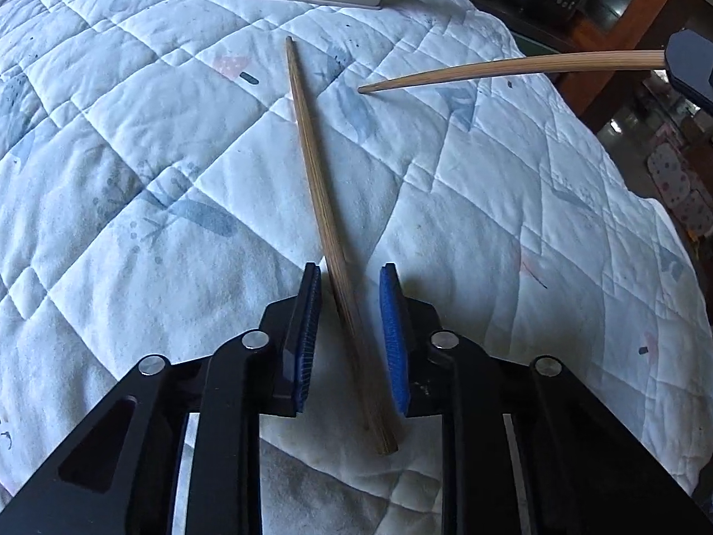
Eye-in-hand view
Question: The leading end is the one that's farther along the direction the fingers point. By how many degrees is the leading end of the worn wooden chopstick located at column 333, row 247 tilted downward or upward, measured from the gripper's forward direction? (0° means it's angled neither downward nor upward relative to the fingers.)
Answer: Up by 41 degrees

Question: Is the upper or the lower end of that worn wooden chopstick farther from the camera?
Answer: Upper

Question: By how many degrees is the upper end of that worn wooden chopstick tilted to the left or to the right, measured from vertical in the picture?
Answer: Left by 14 degrees

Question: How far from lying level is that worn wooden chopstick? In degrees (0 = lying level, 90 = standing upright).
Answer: 0 degrees

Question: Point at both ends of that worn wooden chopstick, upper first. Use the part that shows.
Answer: column 286, row 37 and column 389, row 453

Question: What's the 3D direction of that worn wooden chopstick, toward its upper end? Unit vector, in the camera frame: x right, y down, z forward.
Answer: [-0.25, -0.91, 0.33]

